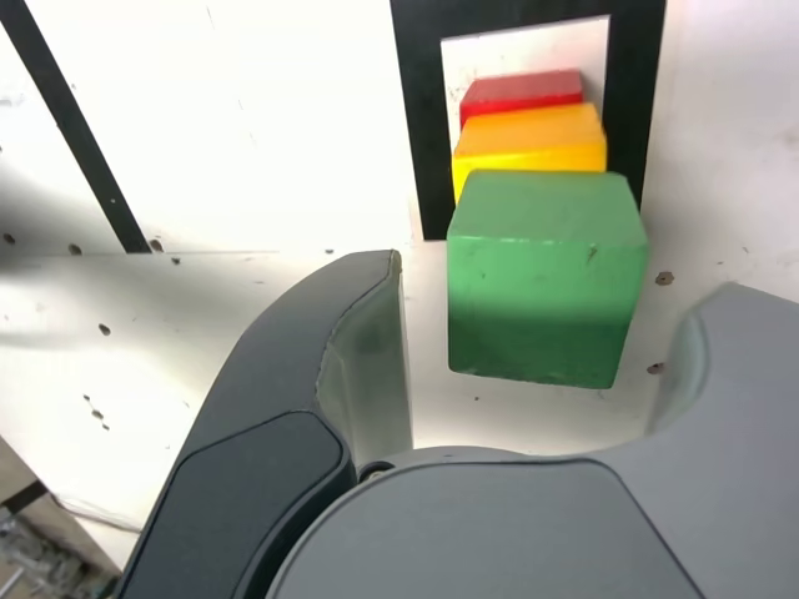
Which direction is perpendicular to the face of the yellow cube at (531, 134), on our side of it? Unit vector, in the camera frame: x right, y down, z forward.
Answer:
x=-0.19, y=-0.79, z=-0.58
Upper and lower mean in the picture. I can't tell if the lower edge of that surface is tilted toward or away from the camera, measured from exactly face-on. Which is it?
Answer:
Toward.
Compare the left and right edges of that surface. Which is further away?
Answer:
Left.
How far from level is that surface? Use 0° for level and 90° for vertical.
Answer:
87°.
